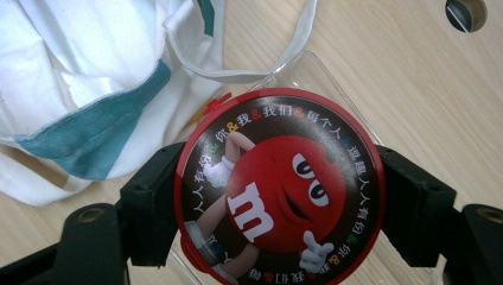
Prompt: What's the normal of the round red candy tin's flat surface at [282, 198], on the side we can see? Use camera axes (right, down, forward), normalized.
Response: [0.00, 0.04, -1.00]

